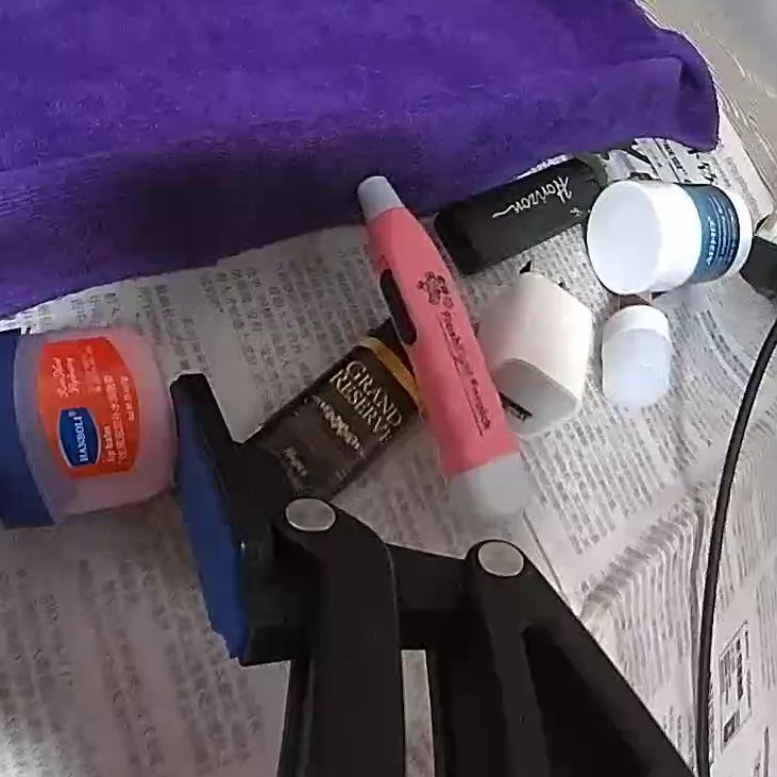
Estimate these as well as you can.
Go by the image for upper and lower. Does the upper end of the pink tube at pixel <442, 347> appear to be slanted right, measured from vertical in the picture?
nope
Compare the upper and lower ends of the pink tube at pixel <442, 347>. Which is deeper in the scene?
the upper end
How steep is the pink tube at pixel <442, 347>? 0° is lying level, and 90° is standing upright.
1 degree
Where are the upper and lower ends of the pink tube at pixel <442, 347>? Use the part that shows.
<368, 178> and <499, 520>
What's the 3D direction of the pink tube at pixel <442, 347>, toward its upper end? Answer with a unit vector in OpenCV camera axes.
(-0.34, -0.91, 0.22)
